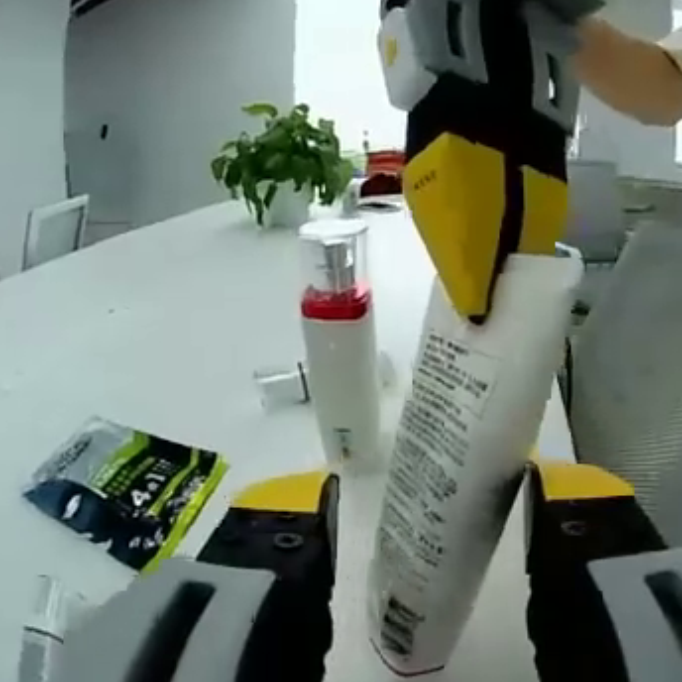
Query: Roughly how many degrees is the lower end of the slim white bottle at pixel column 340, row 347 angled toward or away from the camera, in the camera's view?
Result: away by 26 degrees
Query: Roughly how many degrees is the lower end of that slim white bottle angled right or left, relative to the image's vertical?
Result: right by 6 degrees
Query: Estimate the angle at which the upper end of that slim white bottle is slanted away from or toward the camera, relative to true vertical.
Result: away by 4 degrees
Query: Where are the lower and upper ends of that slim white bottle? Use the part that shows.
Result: column 356, row 472 and column 329, row 220
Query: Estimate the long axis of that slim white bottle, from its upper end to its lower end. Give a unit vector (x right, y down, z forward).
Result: (0.09, 0.92, 0.39)
